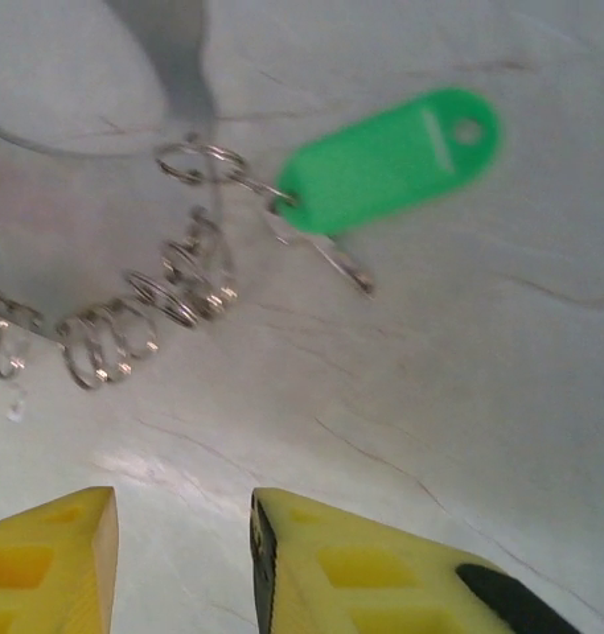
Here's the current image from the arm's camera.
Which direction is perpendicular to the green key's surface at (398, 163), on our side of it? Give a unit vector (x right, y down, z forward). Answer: [-0.09, 0.01, -1.00]
